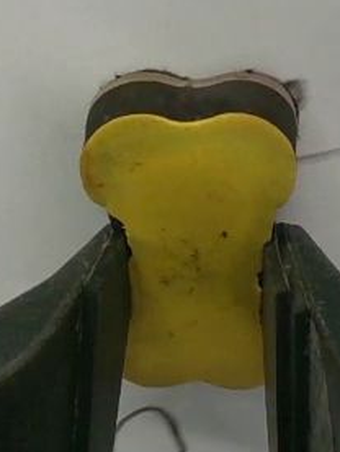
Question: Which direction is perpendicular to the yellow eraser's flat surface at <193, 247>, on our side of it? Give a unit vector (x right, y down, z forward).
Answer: [-0.08, 0.57, -0.81]

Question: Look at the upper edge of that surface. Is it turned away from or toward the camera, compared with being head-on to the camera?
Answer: Toward the camera.

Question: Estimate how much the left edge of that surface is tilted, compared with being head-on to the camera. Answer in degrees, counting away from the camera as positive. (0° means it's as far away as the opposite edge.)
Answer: 4

